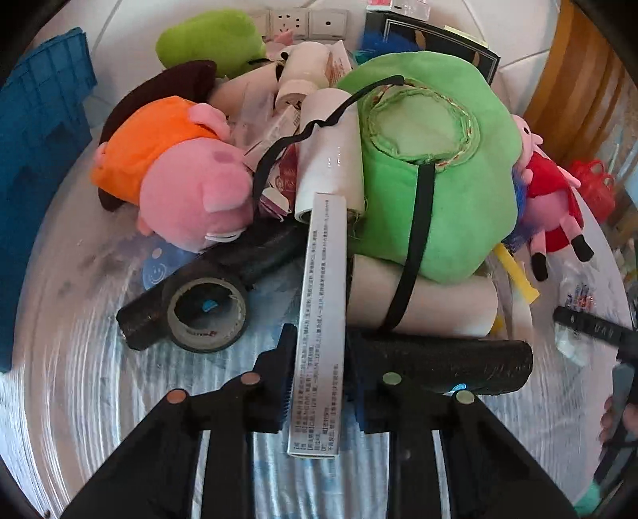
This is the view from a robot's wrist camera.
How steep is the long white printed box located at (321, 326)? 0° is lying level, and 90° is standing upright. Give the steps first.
Ends: lower (312, 457); upper (330, 194)
Axis, upper to lower (right, down, forward): (-0.07, 0.86, -0.51)
Up: (0.05, -0.52, -0.86)
Result: 1°
